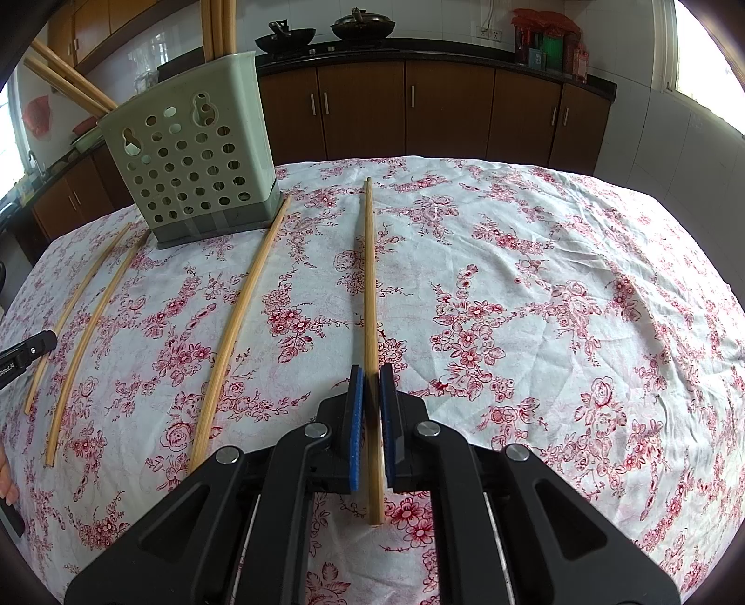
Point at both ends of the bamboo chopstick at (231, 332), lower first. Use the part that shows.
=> (194, 474) and (290, 195)
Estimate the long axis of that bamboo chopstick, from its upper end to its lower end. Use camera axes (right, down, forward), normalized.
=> [-0.03, 0.77, -0.64]
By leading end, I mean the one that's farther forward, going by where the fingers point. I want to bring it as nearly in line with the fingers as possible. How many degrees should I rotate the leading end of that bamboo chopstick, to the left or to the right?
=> turn it to the left by 2 deg
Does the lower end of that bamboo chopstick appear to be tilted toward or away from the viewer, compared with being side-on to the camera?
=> toward the viewer
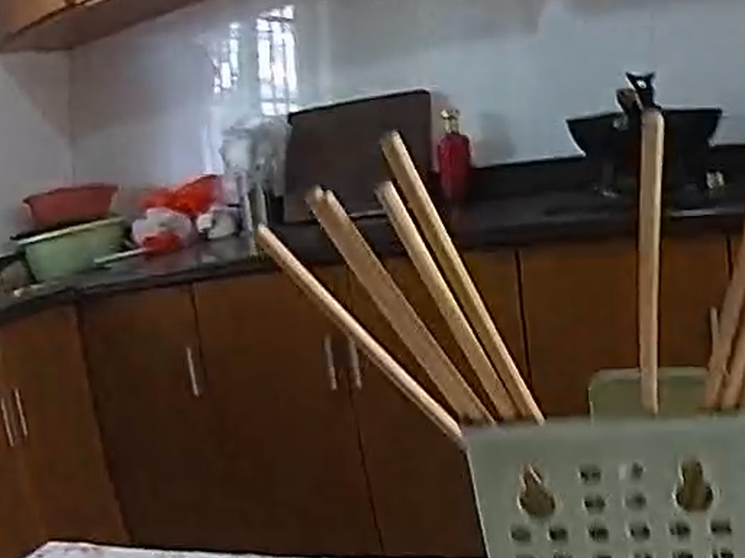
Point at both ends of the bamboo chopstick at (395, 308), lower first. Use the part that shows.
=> (482, 424) and (312, 189)
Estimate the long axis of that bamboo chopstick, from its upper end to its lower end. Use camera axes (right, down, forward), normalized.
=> [0.57, 0.77, 0.29]
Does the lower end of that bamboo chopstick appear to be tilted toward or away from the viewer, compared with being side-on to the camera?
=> away from the viewer
